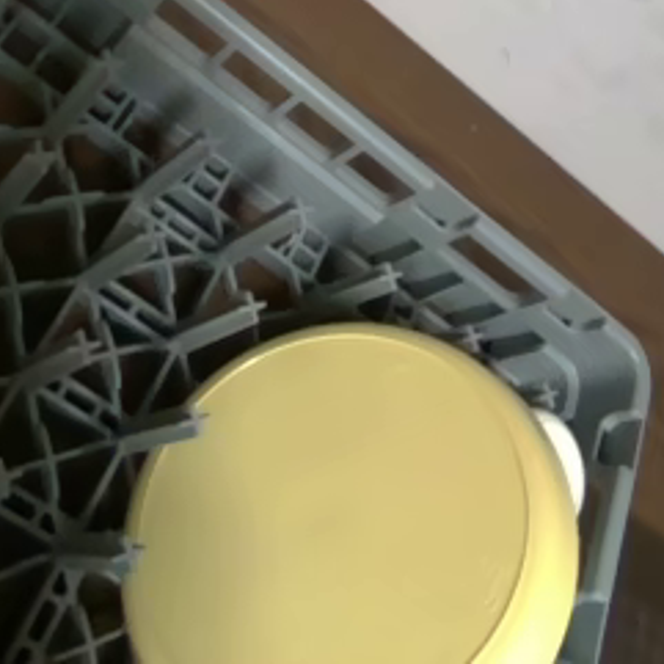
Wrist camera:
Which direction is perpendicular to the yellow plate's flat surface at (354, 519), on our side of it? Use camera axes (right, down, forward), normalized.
x=-0.24, y=-0.52, z=-0.82
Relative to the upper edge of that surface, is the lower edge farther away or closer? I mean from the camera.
Closer
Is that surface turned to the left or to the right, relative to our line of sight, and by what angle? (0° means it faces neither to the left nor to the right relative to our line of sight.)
13 degrees to the left
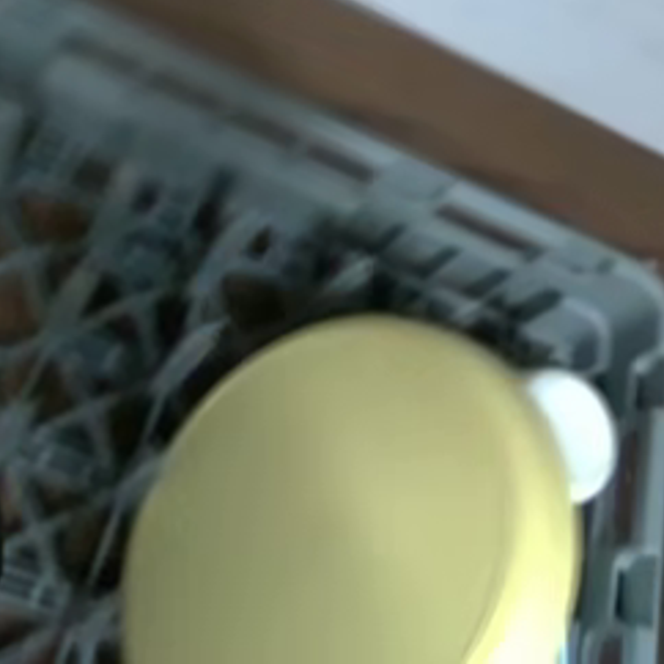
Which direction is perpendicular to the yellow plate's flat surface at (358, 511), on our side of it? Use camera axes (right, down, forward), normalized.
x=-0.46, y=-0.46, z=-0.76
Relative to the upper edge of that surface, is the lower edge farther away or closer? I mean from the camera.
Closer
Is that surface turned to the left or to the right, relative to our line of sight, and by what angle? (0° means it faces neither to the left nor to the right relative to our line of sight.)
27 degrees to the left
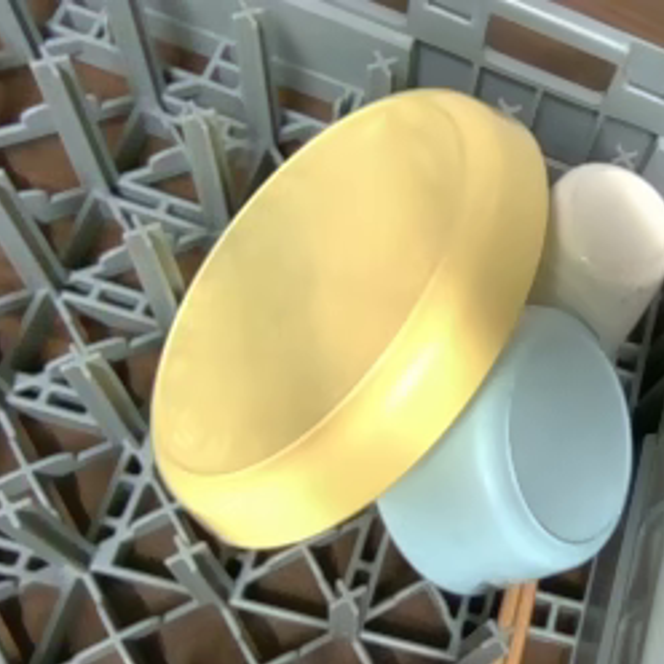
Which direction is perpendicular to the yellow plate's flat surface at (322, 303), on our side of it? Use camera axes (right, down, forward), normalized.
x=-0.73, y=-0.50, z=-0.47
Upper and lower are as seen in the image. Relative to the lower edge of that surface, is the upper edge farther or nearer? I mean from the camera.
Farther
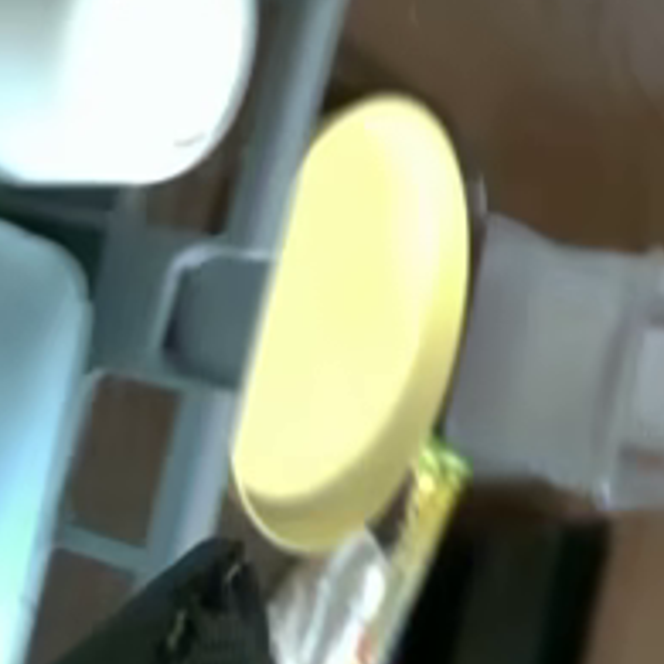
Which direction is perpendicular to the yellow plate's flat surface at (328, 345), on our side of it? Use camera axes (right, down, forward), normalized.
x=0.83, y=0.21, z=-0.52
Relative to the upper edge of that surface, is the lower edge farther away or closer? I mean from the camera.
Farther away
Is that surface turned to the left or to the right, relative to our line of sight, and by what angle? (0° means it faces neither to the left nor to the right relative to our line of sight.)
58 degrees to the right
